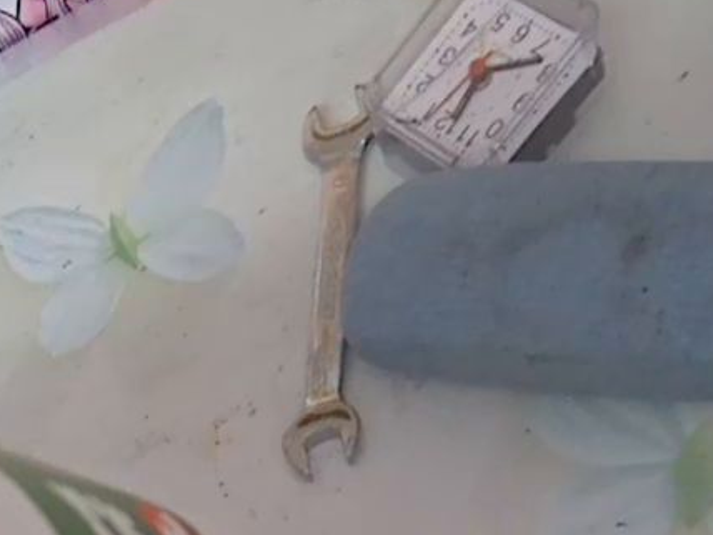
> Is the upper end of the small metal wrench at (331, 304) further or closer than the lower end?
Further.
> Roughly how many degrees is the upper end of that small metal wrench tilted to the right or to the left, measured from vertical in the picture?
Right by 4 degrees.
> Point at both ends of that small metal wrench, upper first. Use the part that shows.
(345, 106) and (318, 480)
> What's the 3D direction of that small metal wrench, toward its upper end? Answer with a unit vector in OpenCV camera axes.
(0.02, -0.76, 0.65)
